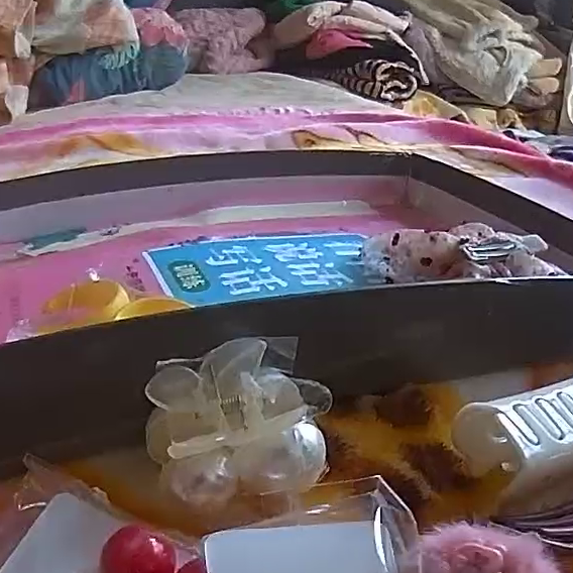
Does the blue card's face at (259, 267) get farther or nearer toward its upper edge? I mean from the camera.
Farther.
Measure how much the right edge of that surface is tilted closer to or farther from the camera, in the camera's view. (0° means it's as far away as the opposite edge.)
Farther from the camera by 6°.
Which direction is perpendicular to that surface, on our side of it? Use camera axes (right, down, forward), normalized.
x=0.07, y=-0.91, z=-0.40
